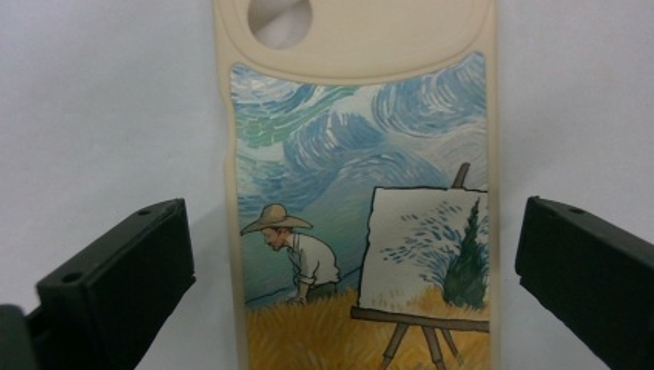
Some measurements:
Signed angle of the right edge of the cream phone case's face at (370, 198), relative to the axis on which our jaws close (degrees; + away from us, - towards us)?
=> 1
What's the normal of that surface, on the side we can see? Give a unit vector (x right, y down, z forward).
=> [0.01, -0.02, -1.00]
